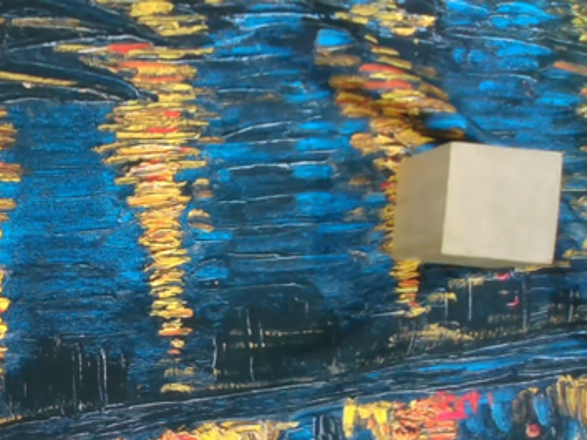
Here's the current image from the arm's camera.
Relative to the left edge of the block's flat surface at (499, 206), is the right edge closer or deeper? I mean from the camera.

deeper

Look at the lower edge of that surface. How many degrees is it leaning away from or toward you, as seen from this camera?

toward me by 7 deg

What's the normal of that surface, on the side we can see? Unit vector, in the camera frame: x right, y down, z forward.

(0.32, -0.10, -0.94)

